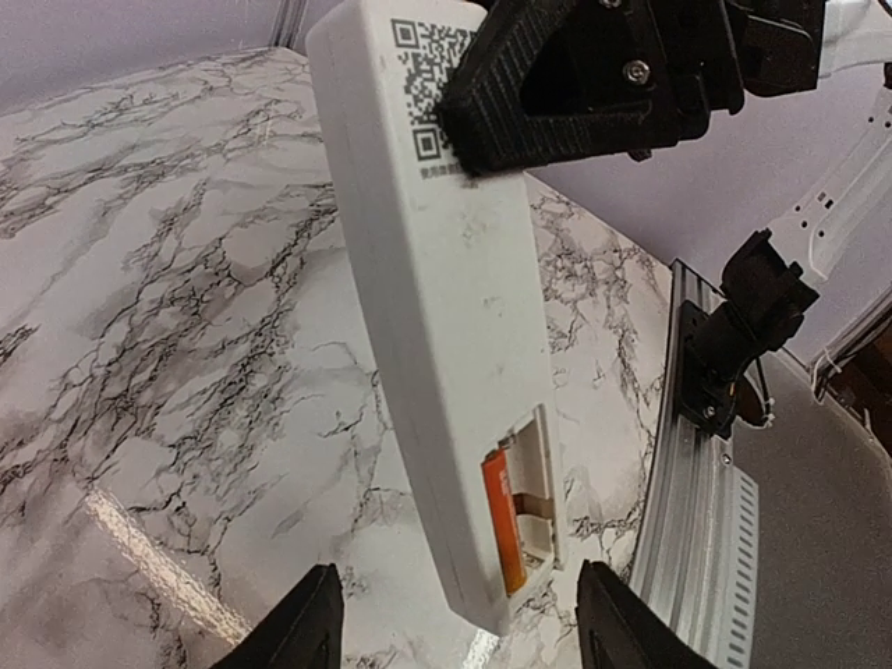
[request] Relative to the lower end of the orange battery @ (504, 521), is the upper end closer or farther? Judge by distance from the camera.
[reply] Closer.
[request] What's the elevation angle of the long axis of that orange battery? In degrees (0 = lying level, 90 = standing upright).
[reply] 49 degrees.
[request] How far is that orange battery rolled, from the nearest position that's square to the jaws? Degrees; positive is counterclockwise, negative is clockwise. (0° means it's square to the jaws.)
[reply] 9
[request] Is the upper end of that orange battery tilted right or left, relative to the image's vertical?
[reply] Left.
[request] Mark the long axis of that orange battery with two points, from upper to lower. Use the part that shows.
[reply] (491, 450) and (517, 593)
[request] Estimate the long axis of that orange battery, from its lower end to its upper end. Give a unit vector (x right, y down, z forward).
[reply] x=-0.19, y=-0.92, z=-0.34
